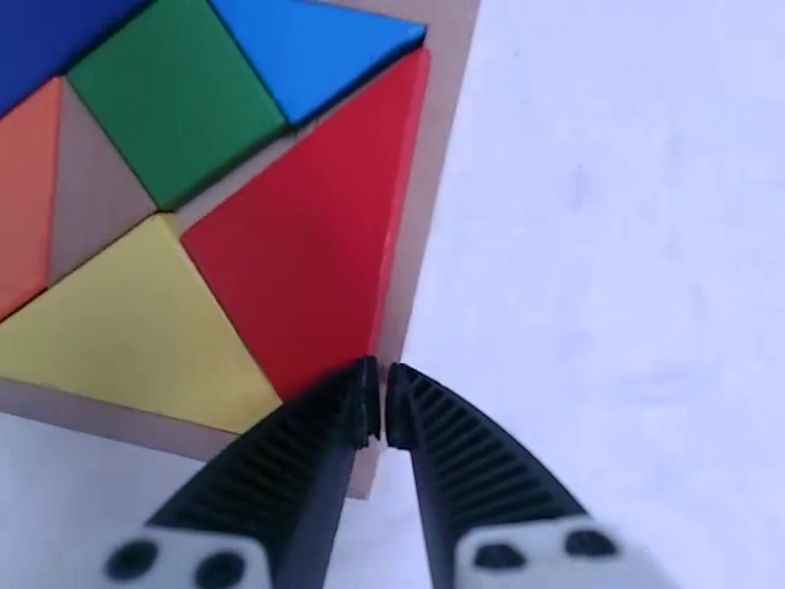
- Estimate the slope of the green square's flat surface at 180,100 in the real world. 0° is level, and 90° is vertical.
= 4°
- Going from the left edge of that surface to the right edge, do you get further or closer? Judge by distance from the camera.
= closer
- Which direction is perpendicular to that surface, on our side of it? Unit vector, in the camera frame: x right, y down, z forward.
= (-0.15, 0.21, -0.97)
